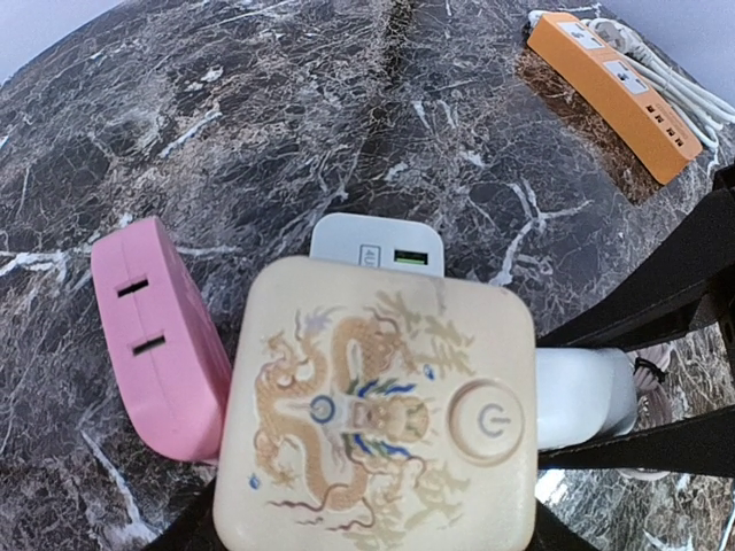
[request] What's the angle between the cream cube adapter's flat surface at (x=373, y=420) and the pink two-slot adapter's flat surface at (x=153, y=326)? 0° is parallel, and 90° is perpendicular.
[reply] 10°.
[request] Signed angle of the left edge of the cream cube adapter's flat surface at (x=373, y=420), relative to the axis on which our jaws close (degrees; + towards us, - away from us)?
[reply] 4
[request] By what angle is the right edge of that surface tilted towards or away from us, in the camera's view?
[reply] 5° away.
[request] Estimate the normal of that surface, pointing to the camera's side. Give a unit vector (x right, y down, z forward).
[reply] [0.08, -0.40, -0.91]
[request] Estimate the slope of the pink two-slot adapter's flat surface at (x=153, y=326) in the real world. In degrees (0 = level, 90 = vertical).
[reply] 9°.
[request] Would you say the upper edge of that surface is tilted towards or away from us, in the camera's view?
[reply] Away.
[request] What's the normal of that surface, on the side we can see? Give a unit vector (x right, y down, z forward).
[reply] [0.23, -0.47, -0.85]
